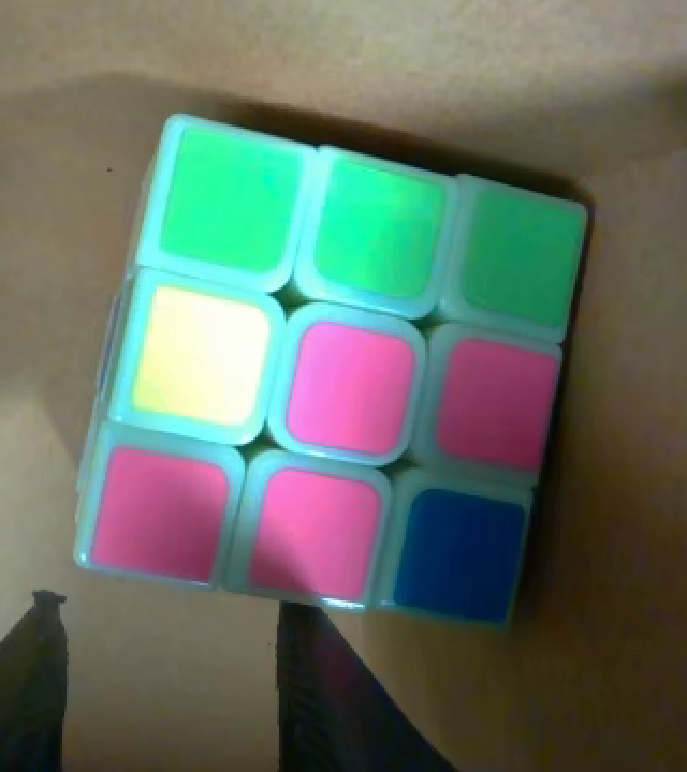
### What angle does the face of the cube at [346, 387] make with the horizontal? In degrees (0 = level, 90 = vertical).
1°

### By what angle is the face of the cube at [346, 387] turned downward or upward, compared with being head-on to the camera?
3° down

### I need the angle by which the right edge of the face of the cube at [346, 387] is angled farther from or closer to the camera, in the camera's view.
21° farther

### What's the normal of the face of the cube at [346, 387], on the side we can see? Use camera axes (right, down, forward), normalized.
[0.35, 0.05, -0.94]

